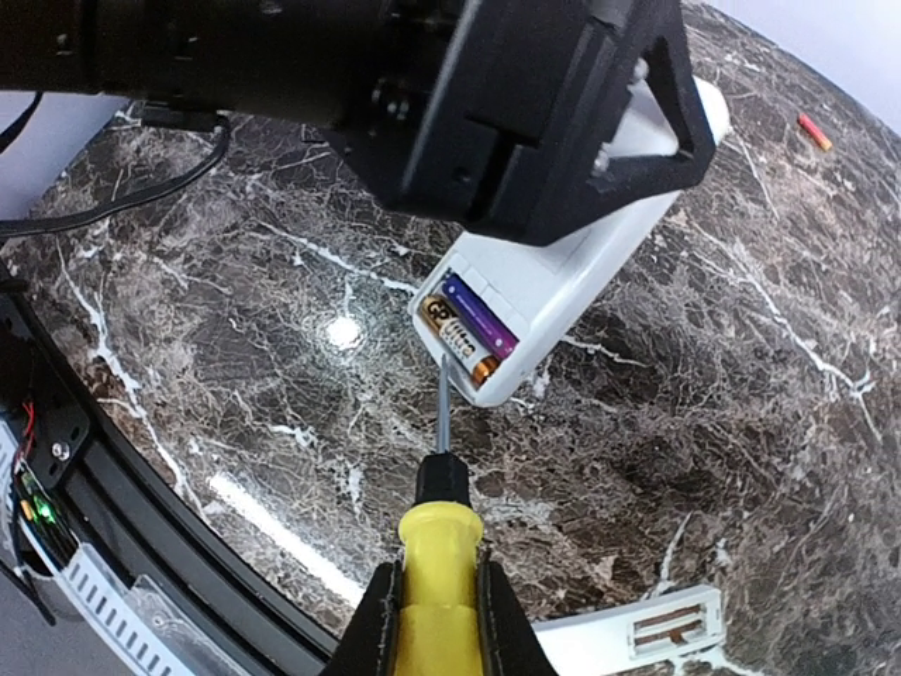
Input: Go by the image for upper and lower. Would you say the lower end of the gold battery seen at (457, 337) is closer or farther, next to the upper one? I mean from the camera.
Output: Closer.
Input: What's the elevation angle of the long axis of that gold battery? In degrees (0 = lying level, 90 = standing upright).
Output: 13 deg.
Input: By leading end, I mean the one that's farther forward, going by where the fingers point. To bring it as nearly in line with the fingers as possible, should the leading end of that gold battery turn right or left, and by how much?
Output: Turn it 37 deg right.
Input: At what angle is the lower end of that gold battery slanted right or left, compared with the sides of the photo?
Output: 40 deg right.
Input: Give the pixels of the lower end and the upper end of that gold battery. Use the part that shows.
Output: (490, 377) and (425, 298)
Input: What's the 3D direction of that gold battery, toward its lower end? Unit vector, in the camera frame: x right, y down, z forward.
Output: x=0.56, y=0.68, z=-0.48
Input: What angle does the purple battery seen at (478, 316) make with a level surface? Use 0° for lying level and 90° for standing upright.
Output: 13 deg.
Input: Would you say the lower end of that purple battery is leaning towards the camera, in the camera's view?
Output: Yes.
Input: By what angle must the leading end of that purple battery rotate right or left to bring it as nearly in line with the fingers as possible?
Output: Turn it 36 deg right.
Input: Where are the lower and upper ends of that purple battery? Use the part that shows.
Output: (510, 354) and (446, 278)
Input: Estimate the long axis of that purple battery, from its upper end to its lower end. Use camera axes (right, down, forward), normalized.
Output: x=0.54, y=0.70, z=-0.47
